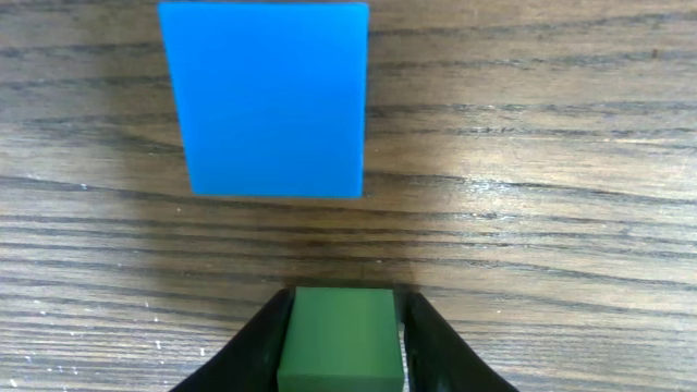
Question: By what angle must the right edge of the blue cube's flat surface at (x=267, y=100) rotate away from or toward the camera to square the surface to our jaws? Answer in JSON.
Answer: {"turn": "away", "degrees": 1}

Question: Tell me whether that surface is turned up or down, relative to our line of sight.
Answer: down

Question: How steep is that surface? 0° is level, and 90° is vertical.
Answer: 3 degrees

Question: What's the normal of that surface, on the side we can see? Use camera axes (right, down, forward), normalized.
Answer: [-0.03, 0.44, -0.90]

